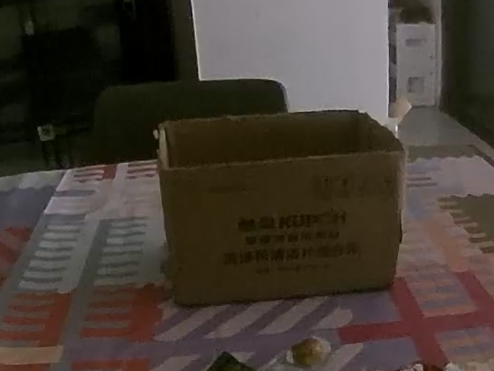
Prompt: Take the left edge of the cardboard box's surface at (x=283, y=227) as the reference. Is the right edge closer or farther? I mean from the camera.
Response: farther

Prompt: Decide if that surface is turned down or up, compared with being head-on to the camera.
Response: down

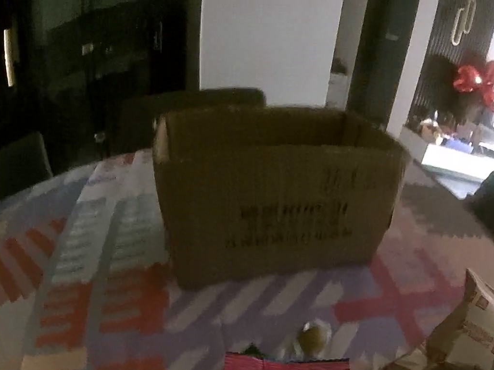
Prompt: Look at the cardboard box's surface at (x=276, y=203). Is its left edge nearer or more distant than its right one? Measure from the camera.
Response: nearer

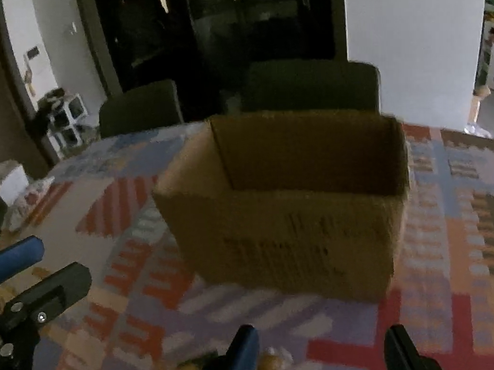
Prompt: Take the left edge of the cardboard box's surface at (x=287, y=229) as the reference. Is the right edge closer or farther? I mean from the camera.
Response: closer

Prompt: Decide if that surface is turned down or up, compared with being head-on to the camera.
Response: down

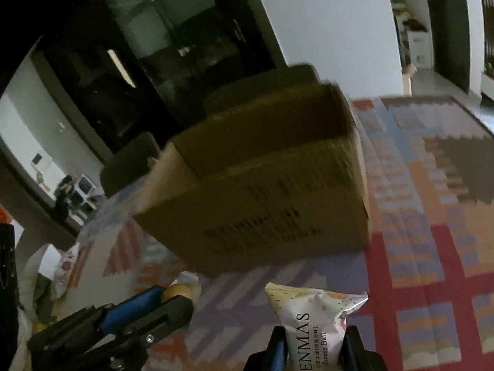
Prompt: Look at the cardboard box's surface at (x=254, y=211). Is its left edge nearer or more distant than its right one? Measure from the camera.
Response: more distant

